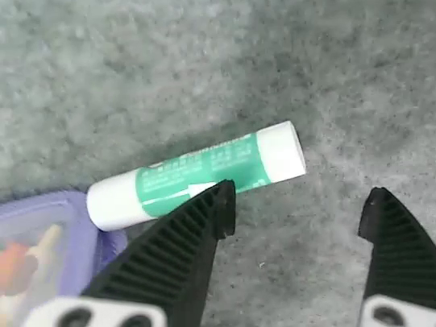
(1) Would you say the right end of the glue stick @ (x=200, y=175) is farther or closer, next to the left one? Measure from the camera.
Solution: Closer.
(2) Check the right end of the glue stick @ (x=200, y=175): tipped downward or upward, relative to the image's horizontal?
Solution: Up.
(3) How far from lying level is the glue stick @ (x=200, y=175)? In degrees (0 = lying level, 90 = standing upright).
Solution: 1 degree.
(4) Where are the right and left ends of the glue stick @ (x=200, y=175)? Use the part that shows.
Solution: (x=299, y=142) and (x=88, y=212)
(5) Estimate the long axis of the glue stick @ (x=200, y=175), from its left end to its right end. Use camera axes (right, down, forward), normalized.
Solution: x=0.89, y=-0.30, z=-0.34
